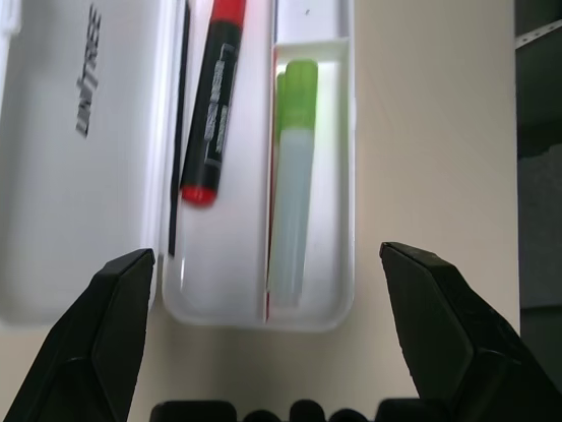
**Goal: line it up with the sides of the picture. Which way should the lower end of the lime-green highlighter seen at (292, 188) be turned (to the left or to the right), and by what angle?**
Turn it right by 5 deg.

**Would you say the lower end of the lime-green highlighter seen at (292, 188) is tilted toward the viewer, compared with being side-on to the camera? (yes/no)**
Yes.

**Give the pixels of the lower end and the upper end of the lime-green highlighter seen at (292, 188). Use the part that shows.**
(282, 307) and (302, 60)

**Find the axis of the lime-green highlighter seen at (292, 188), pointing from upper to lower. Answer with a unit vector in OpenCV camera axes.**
(-0.08, 0.99, -0.10)

